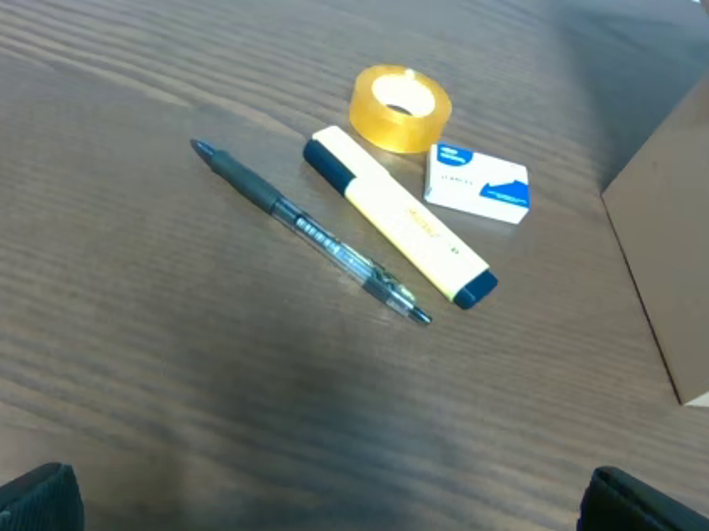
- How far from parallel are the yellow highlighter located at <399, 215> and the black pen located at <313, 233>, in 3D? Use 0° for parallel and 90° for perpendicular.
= 11 deg.
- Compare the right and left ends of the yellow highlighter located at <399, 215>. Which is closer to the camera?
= Right.
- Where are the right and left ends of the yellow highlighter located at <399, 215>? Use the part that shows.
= <483, 297> and <315, 132>
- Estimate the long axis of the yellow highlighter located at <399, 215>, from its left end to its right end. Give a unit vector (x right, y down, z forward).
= x=0.66, y=0.70, z=-0.28
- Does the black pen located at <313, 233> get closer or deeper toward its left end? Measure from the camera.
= Deeper.
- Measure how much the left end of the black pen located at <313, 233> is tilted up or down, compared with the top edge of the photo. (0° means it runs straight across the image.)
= 37 deg up.
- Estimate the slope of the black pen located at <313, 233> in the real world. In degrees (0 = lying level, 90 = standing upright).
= 1 deg.
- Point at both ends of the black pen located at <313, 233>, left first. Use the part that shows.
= <191, 141> and <429, 321>
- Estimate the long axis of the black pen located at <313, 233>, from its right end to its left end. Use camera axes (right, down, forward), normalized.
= x=-0.78, y=-0.60, z=0.18
